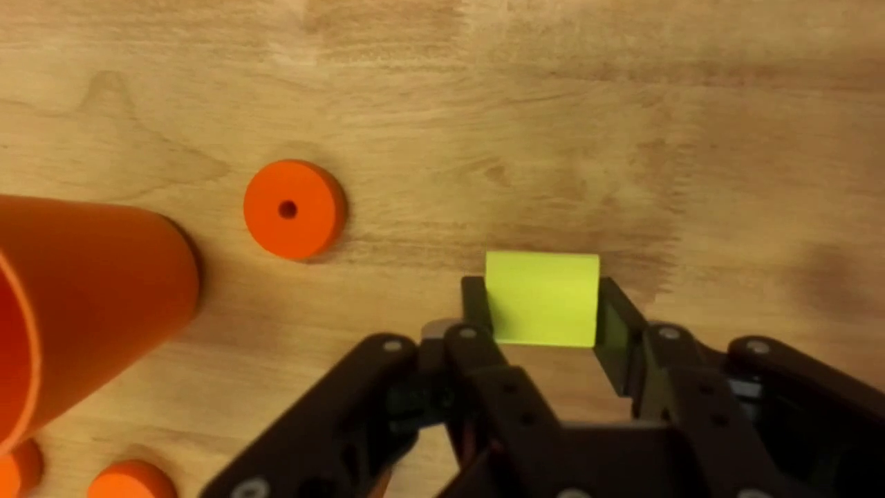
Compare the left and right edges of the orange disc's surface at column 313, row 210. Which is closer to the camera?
Right
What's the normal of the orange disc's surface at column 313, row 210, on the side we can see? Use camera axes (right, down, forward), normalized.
x=-0.16, y=0.14, z=-0.98
